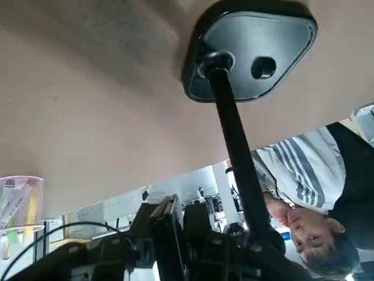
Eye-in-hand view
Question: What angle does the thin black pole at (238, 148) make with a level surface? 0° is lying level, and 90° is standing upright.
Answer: 86°.

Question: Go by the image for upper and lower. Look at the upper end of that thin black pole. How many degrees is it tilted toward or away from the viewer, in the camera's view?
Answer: Away from the viewer by 23°.

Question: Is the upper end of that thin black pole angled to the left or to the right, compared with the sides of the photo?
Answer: To the left.

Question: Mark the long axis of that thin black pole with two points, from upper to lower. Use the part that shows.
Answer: (216, 68) and (261, 233)

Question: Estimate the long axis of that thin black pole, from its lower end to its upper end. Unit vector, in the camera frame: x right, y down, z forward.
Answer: [-0.16, -0.90, 0.41]

